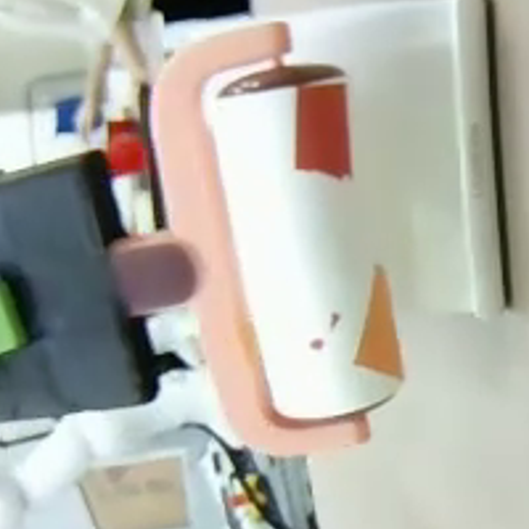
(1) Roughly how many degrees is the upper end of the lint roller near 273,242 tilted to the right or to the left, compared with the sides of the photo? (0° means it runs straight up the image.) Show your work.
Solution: Ends: upper 232,30; lower 329,450
Result: Left by 13°
